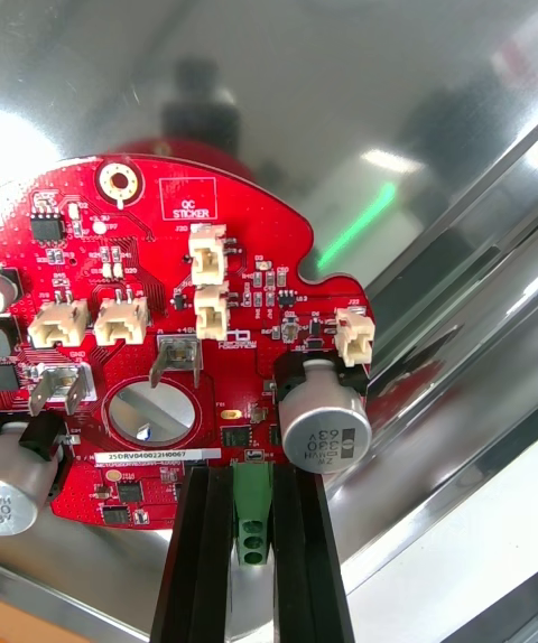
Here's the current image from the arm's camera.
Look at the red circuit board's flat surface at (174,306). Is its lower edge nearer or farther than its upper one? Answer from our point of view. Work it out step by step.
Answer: Normal (right, down, forward): [0.09, 0.45, -0.89]
Result: farther
